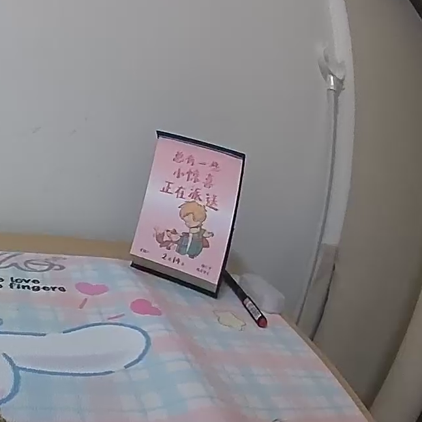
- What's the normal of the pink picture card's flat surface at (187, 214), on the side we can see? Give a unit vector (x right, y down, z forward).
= (-0.01, -0.34, -0.94)
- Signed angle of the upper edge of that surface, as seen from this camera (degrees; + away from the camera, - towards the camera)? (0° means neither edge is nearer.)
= 19
